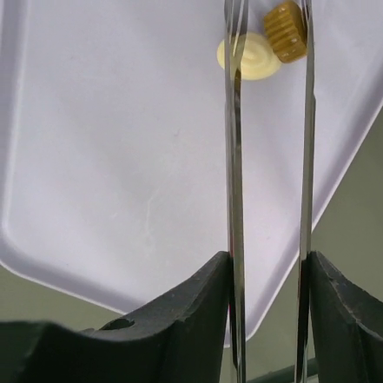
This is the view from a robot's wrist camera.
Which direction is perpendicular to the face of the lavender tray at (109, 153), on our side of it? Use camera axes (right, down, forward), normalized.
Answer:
(-0.27, 0.36, -0.89)
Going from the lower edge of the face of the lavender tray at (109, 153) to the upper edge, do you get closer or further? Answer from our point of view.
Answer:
Closer
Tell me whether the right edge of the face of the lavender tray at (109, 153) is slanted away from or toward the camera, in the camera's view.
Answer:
Toward
